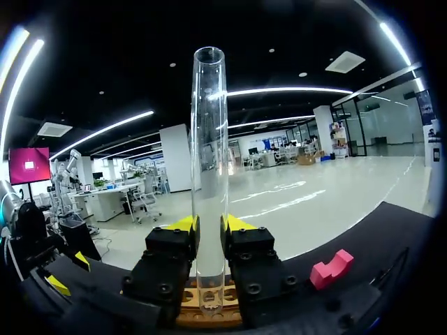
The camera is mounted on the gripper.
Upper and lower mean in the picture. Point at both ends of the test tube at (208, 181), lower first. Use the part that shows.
(211, 313) and (209, 47)
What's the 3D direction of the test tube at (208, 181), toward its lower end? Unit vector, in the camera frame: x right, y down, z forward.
x=0.01, y=1.00, z=-0.01
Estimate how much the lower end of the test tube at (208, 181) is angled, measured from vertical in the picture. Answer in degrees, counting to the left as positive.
0
